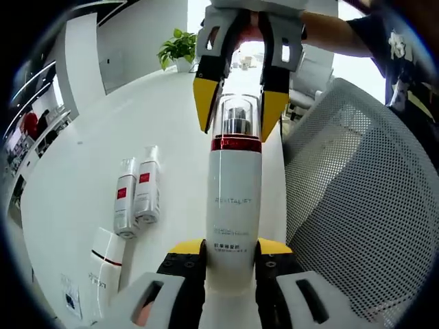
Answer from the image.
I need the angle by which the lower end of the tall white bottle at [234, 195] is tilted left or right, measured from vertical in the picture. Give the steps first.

Ends: lower [228, 294]; upper [237, 95]
Result: left by 3 deg

